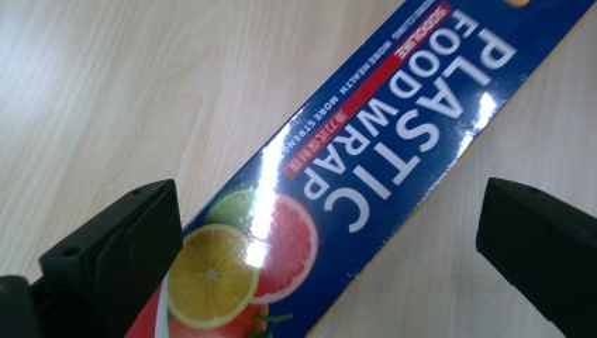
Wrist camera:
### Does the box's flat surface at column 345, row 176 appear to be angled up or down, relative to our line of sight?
up

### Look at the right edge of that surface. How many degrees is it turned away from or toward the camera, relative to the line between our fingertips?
4° toward

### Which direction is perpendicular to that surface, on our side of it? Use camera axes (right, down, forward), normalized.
x=-0.07, y=-0.21, z=-0.97

